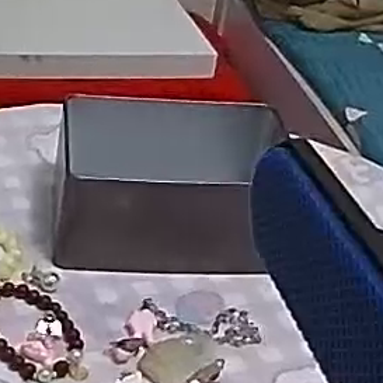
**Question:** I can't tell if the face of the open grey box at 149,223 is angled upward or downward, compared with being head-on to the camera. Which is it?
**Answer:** down

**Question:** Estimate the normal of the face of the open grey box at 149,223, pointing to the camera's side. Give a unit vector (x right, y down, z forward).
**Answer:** [0.14, 0.57, -0.81]

